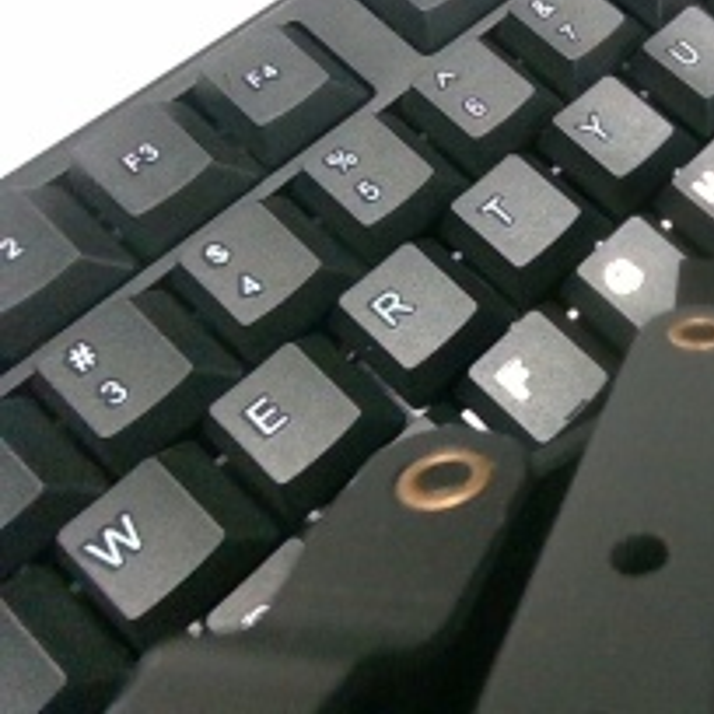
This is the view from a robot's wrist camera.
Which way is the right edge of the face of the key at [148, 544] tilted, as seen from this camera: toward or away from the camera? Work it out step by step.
Normal (right, down, forward): x=-0.31, y=-0.31, z=-0.90
Result: toward
